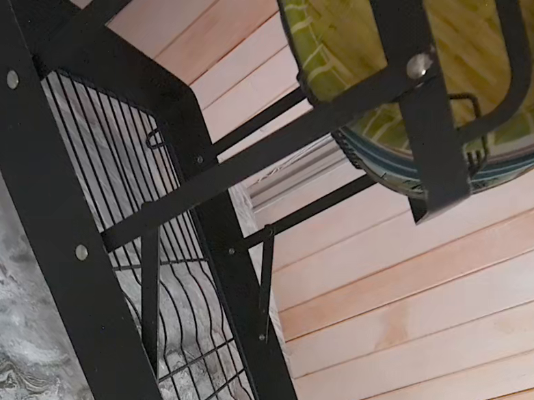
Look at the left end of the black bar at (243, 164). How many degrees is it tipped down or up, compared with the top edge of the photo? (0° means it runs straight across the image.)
29 degrees down
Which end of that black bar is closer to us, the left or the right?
right
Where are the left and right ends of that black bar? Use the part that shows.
(103, 242) and (414, 68)
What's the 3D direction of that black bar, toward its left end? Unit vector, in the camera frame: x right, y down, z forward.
x=-0.90, y=0.37, z=0.22
